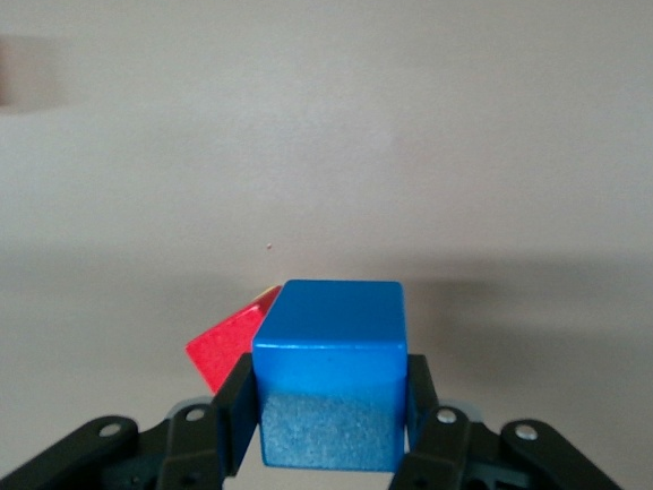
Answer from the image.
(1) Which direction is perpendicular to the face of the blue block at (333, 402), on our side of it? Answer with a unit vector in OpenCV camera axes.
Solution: [-0.11, 0.27, -0.96]
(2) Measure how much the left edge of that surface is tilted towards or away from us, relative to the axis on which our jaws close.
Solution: away by 2 degrees
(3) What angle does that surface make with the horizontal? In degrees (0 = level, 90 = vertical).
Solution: 10 degrees
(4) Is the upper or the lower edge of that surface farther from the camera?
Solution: lower
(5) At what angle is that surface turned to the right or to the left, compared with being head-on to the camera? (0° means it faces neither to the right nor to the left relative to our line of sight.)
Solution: left by 6 degrees
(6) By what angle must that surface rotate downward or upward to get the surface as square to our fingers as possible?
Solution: turn it up by 6 degrees
